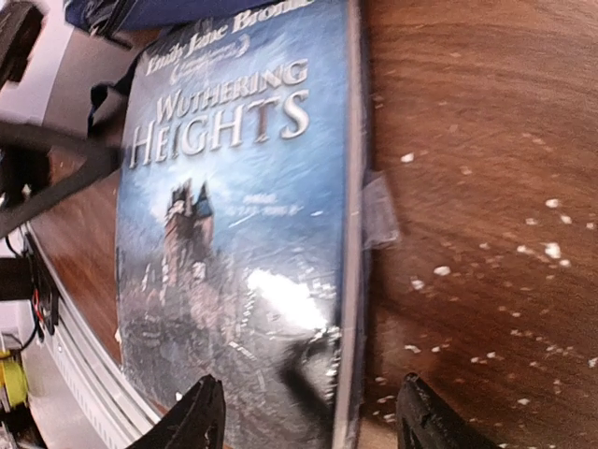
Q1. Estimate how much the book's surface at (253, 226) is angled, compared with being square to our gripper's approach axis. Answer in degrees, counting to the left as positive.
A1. 31

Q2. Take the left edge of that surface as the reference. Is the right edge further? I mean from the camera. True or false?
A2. false

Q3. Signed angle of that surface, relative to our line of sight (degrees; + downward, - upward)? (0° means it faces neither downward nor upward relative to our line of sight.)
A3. -2

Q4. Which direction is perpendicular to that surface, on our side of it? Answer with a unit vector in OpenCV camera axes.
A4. [-0.50, -0.03, -0.86]

